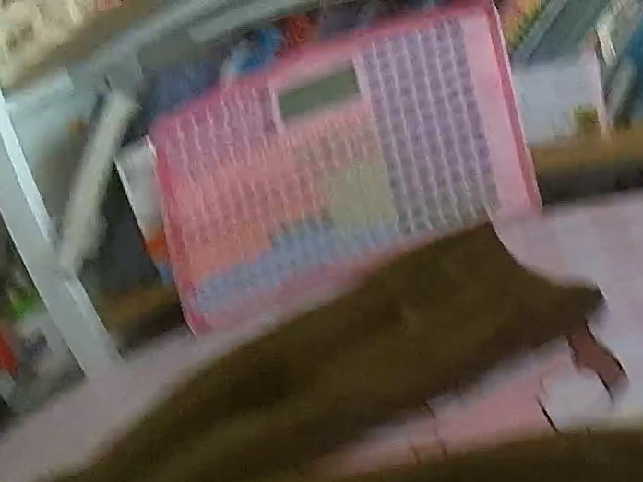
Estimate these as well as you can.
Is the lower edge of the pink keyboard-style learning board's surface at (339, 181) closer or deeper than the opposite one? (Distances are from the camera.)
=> Closer
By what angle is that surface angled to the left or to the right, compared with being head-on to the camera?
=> To the left by 14°
